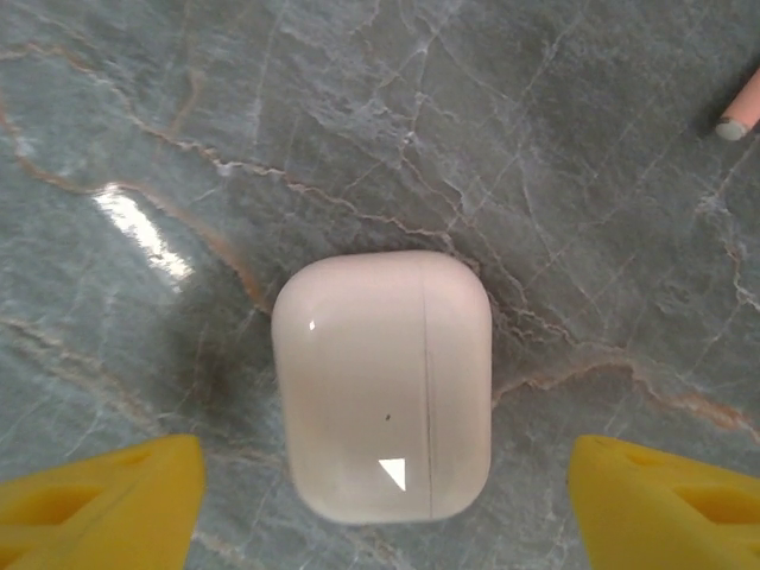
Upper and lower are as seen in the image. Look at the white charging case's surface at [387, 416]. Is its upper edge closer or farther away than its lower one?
Closer.

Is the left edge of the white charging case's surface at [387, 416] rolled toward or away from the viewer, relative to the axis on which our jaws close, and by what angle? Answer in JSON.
{"direction": "none", "degrees": 0}

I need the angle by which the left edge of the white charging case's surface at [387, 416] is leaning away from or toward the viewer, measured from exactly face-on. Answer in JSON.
{"direction": "none", "degrees": 0}

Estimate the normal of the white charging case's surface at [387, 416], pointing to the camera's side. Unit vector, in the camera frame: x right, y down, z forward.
[-0.01, 0.23, -0.97]

